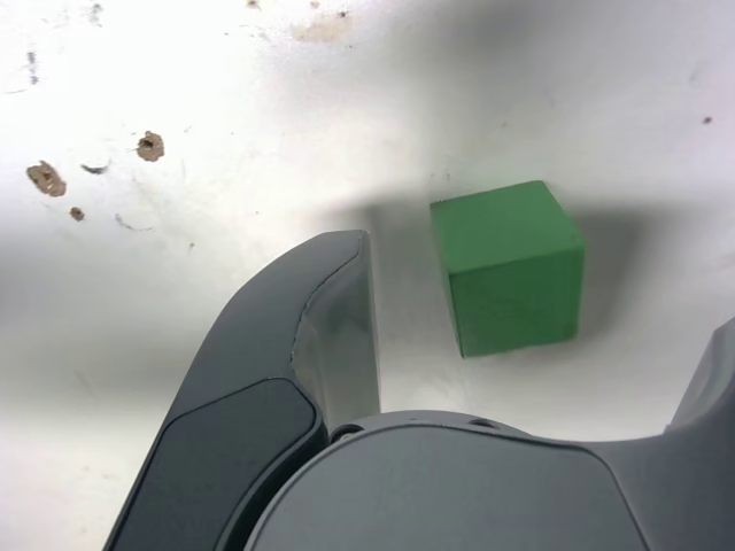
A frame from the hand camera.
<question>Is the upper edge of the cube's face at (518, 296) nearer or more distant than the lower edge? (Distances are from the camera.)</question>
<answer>nearer</answer>
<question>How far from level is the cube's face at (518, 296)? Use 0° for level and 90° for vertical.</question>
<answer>1 degree</answer>
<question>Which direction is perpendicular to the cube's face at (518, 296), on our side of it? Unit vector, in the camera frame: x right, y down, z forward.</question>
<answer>x=0.04, y=0.62, z=-0.79</answer>
